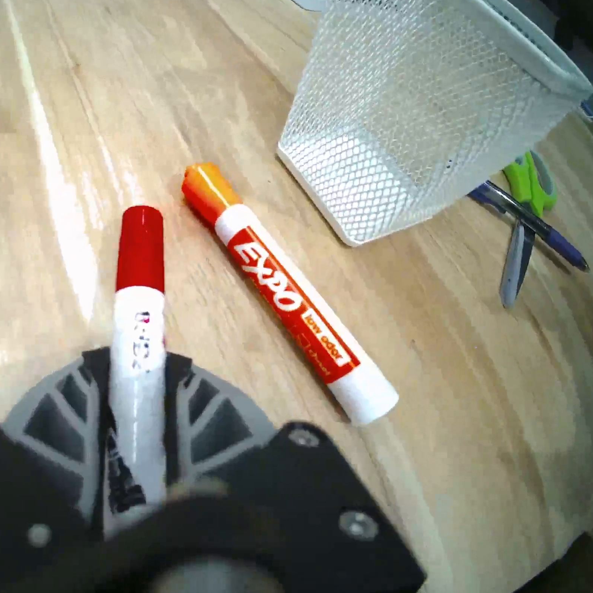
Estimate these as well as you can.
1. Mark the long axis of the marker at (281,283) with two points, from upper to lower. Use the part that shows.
(188,166) and (379,417)
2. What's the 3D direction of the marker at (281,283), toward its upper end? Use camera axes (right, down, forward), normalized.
(-0.59, -0.80, 0.11)
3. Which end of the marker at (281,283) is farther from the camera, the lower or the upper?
The upper end
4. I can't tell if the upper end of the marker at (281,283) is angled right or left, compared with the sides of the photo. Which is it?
Left
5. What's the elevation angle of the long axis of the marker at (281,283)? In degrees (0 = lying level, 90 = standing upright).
0 deg
